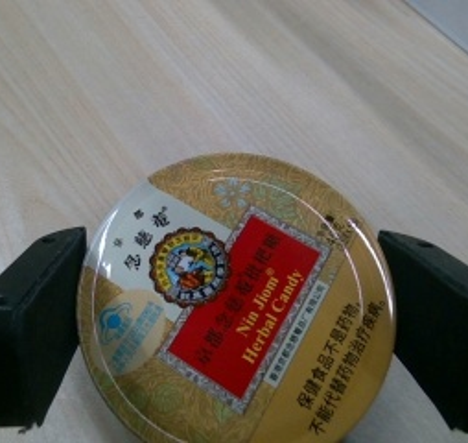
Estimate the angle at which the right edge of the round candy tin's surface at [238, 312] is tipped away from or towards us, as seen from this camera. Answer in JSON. {"direction": "away", "degrees": 6}
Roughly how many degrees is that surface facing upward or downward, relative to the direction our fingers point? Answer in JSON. {"direction": "up", "degrees": 32}
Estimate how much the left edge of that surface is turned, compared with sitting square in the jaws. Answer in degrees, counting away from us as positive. 1
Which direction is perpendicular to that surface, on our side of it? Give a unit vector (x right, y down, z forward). (0.09, -0.24, -0.97)
